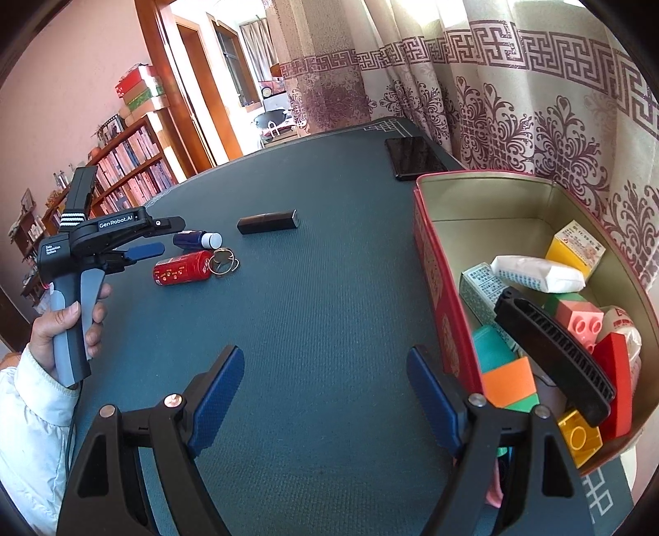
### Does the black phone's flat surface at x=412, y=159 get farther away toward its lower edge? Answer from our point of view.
no

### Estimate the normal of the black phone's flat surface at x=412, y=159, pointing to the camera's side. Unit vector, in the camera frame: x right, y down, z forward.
[-0.23, -0.68, -0.70]

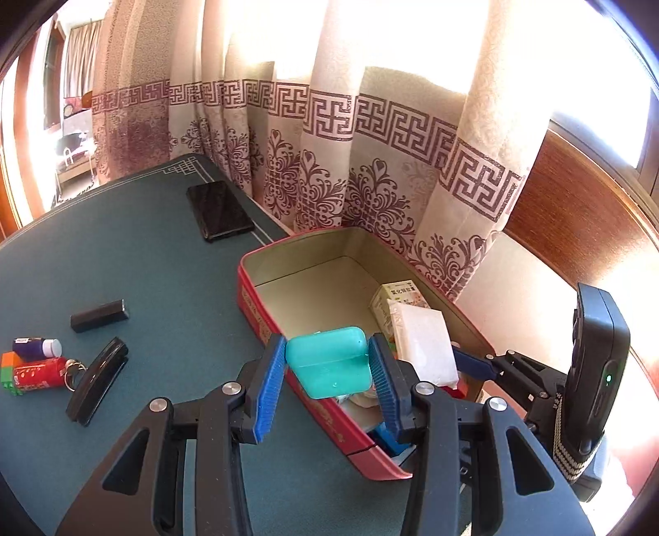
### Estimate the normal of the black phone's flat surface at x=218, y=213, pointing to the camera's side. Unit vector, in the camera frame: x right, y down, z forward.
[0.22, -0.70, -0.69]

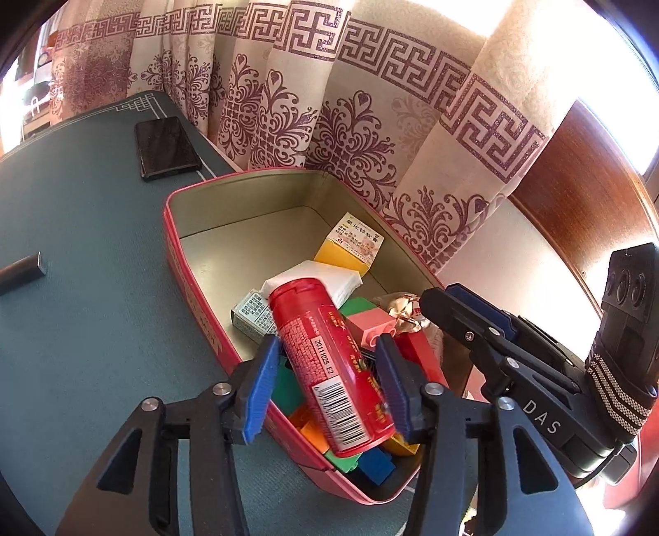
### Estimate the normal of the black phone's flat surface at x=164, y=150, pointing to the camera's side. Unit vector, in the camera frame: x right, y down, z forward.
[0.39, -0.57, -0.73]

